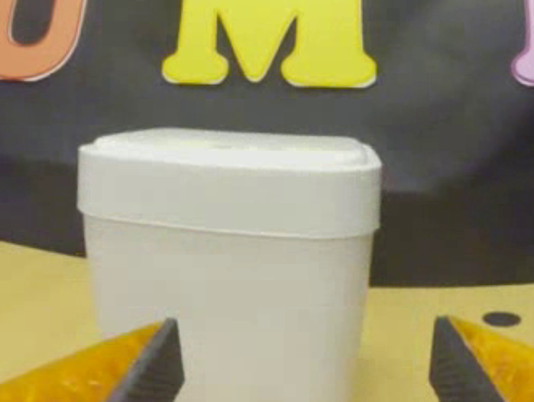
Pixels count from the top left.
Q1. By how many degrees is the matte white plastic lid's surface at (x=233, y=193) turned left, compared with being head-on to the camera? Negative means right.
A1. 11

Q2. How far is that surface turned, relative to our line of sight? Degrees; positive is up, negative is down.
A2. -13

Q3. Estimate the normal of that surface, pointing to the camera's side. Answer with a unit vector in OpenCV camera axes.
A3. x=-0.12, y=0.24, z=-0.96

